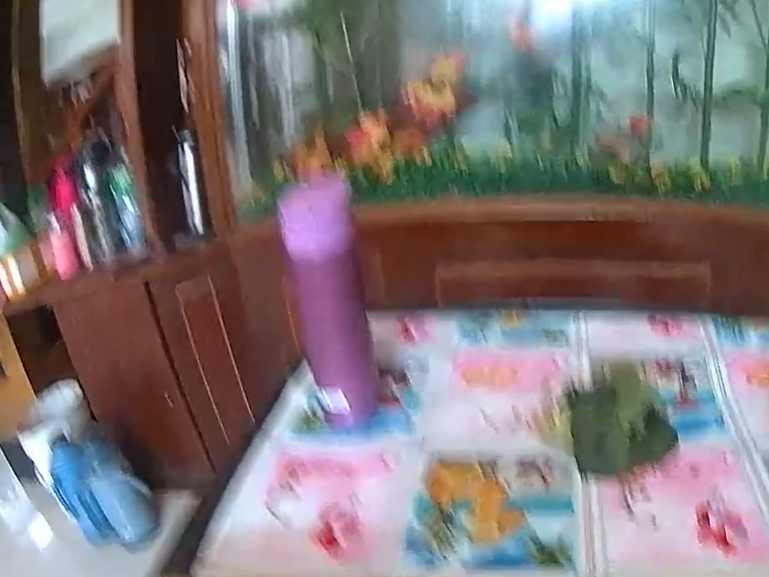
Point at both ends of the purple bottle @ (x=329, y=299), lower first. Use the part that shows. (x=357, y=422) and (x=309, y=174)
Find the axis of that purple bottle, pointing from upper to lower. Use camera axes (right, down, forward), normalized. x=0.16, y=0.92, z=0.36
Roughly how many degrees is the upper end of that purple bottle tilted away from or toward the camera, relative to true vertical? 0 degrees.
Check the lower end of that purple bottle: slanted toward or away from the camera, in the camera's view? Away.
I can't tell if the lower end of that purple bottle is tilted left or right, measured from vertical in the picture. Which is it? Right.
